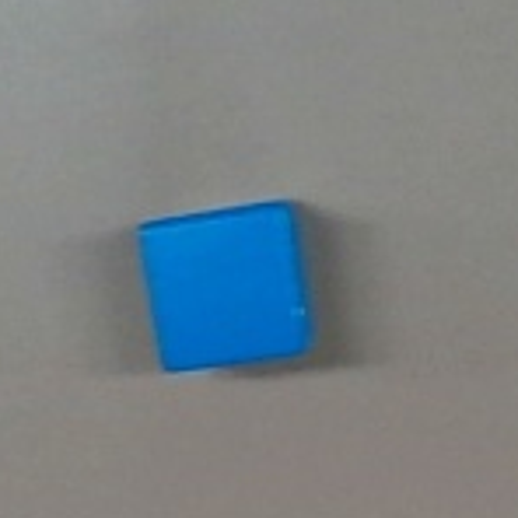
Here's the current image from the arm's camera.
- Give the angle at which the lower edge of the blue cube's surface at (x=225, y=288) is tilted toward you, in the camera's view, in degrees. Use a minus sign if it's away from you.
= -8
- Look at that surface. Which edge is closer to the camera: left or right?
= Right
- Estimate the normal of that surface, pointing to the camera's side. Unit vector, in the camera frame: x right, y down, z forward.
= [-0.13, 0.11, -0.98]
